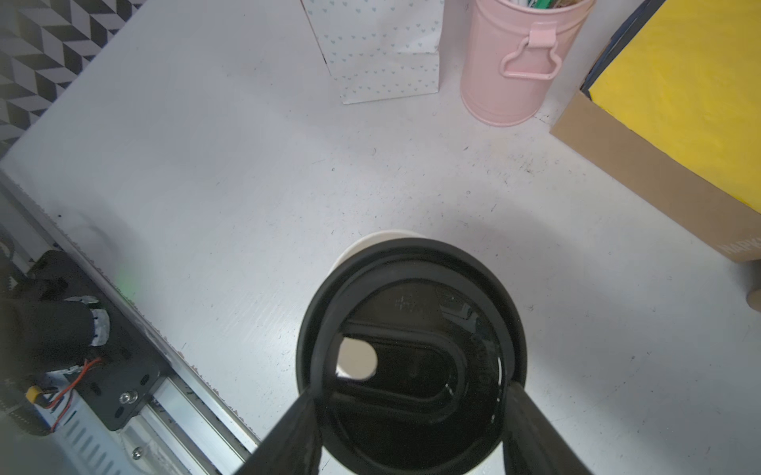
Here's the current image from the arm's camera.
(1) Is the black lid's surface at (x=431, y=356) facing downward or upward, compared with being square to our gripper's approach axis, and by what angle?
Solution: up by 32 degrees
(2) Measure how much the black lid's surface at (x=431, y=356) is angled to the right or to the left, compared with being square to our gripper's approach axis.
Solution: left by 1 degree
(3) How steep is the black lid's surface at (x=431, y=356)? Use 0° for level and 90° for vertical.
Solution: 8 degrees
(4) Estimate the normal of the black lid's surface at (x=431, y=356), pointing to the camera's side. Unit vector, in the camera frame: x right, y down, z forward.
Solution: [-0.08, -0.12, -0.99]
